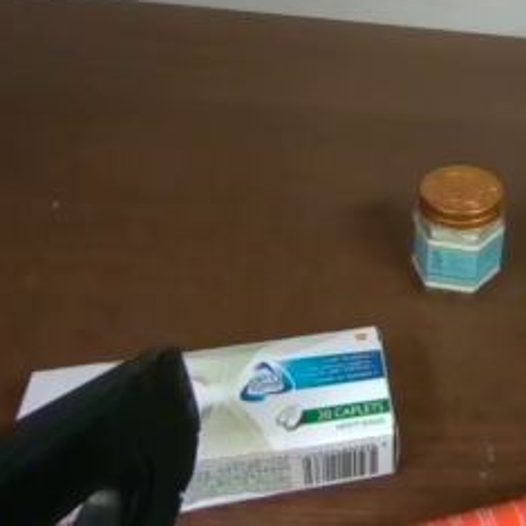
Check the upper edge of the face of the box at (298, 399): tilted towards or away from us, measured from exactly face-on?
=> Away from us.
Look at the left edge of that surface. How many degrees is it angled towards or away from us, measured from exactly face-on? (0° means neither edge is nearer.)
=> Away from us by 7 degrees.
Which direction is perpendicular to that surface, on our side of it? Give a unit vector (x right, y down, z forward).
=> (-0.11, -0.68, -0.72)
